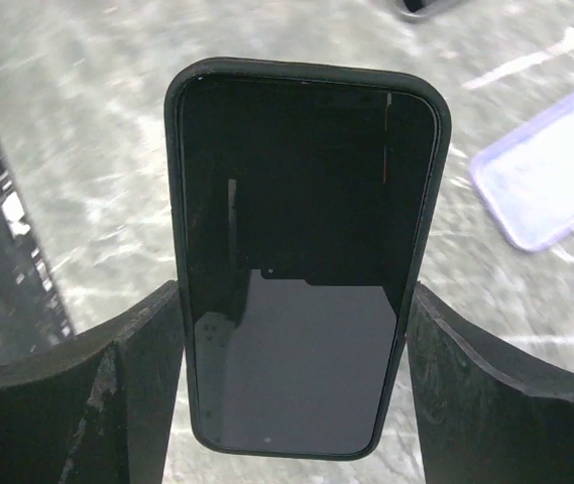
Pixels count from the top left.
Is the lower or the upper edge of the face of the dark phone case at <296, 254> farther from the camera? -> Lower.
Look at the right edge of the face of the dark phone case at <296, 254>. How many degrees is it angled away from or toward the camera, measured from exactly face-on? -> 3 deg toward.
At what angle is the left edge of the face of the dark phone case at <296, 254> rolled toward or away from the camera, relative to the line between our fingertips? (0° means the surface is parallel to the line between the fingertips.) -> 0 deg.
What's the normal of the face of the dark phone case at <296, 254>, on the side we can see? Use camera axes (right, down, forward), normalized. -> x=-0.06, y=0.46, z=-0.89
